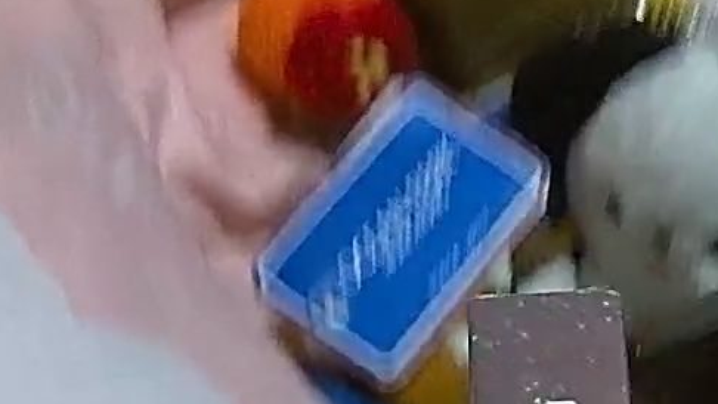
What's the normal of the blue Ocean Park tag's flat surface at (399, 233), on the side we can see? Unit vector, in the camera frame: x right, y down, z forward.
(0.00, -0.44, -0.90)

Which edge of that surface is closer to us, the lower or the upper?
The lower edge

